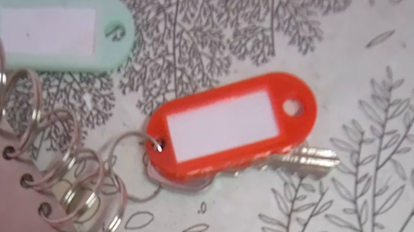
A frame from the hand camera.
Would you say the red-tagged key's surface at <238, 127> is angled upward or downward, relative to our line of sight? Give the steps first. Normal (right, down, forward): x=0.05, y=-0.57, z=-0.82
Result: up
